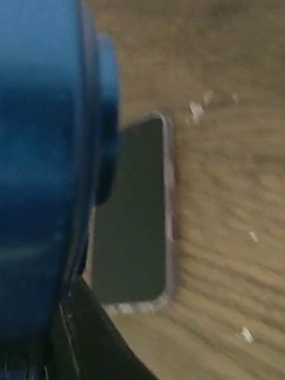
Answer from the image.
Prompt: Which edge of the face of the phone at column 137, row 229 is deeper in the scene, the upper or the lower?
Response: Upper

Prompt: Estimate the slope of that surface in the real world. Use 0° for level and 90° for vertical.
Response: 1°

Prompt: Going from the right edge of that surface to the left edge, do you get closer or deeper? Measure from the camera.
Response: Deeper

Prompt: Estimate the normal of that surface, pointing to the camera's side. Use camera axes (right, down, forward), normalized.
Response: (-0.61, -0.34, -0.72)

